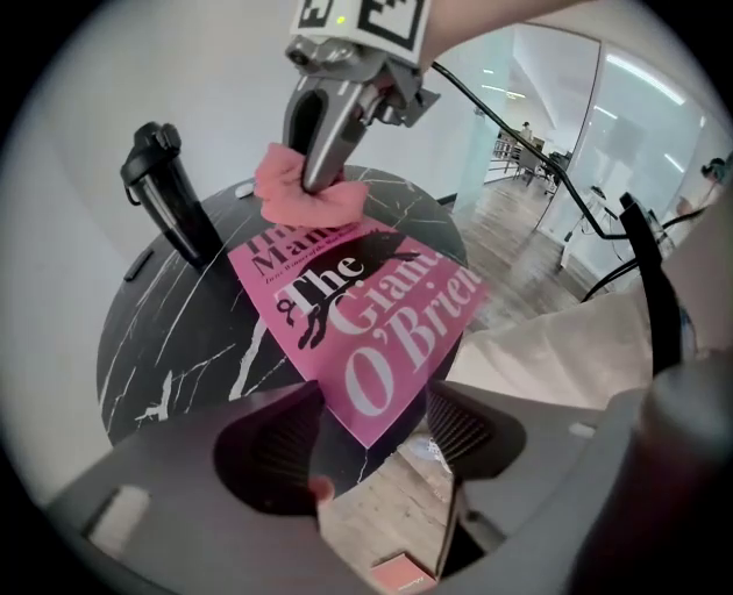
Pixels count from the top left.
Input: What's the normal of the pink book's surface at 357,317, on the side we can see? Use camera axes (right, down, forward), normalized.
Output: (-0.04, -0.57, -0.82)
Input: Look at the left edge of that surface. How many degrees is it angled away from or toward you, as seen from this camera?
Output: away from me by 5 degrees
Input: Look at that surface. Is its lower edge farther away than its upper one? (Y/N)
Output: N
